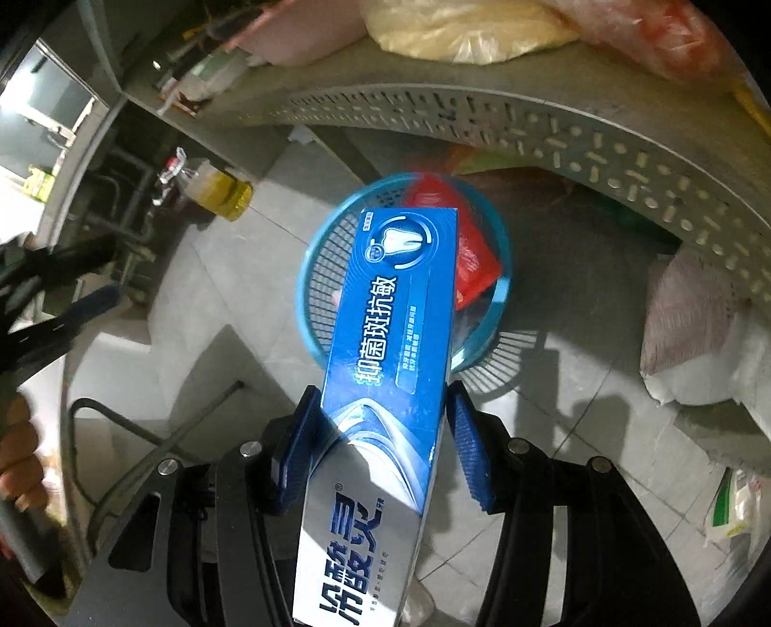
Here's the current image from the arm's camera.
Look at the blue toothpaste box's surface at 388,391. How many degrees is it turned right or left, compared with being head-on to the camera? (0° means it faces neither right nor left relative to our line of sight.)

11 degrees left.

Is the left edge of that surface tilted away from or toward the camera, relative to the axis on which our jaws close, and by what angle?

12 degrees away from the camera.

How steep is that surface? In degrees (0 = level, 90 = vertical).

18 degrees.

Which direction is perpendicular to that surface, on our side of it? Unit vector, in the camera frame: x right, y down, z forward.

(-0.20, -0.38, -0.90)

